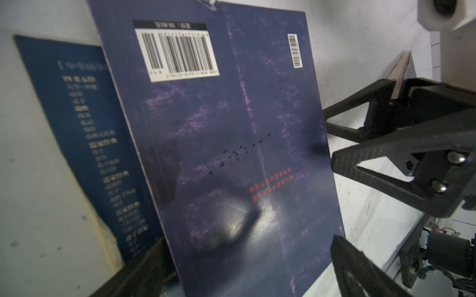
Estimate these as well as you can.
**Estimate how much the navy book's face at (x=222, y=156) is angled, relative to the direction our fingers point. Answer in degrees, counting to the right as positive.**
34

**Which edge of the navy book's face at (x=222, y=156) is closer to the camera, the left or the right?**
Left.

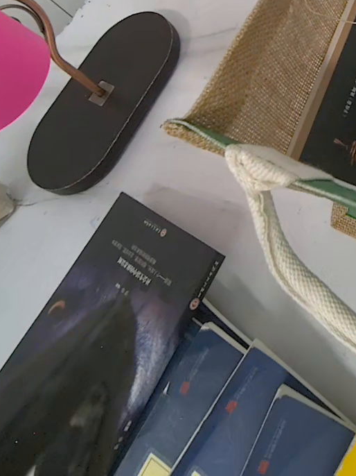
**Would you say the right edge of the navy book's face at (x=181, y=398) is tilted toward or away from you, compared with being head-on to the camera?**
Toward.

